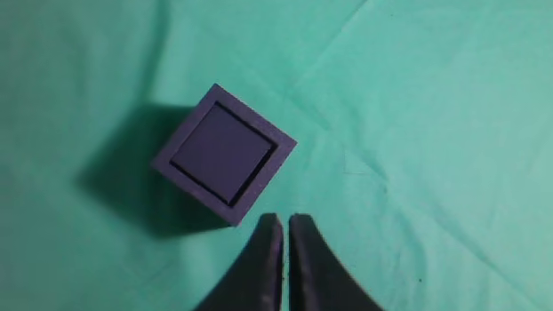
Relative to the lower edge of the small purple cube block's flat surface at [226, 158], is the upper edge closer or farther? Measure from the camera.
Farther
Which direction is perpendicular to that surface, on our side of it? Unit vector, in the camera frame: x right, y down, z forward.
[0.05, -0.16, -0.99]
